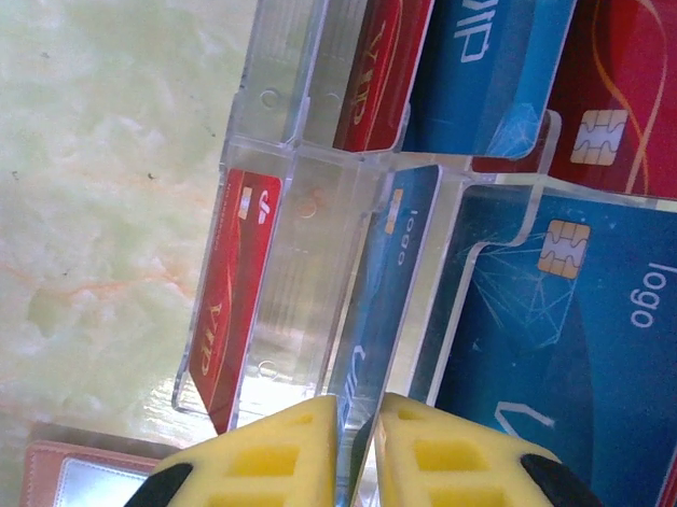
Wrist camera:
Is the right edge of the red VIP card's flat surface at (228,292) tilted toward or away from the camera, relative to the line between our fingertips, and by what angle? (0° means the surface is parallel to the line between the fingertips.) 54° toward.
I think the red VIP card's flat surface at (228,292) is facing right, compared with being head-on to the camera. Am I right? No.
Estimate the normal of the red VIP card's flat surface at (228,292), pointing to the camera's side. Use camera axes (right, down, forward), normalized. (-0.83, -0.13, -0.54)
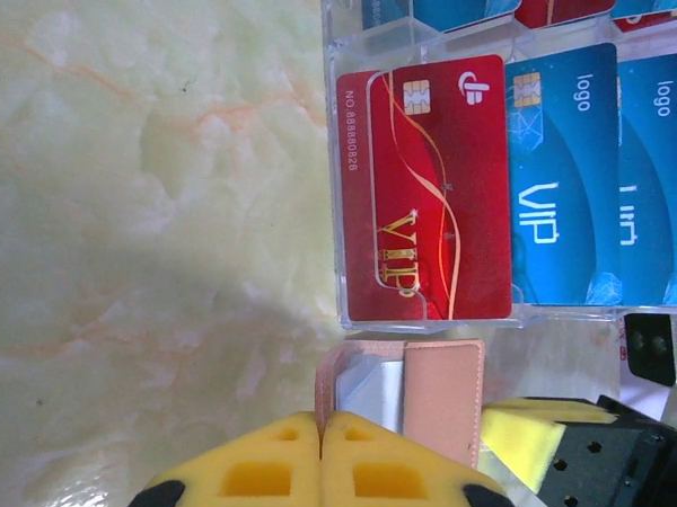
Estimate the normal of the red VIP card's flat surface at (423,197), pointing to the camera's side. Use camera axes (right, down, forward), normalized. (-0.17, 0.03, -0.99)
